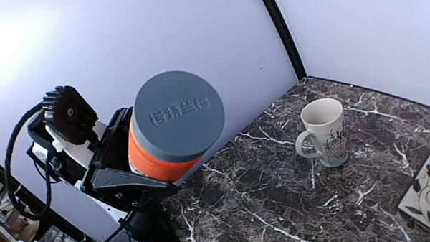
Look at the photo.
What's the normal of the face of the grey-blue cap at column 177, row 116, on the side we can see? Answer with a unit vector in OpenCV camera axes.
(0.32, -0.36, -0.88)

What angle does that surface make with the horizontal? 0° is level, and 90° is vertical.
59°

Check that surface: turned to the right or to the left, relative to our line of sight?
right

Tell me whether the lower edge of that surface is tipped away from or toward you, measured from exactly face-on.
toward

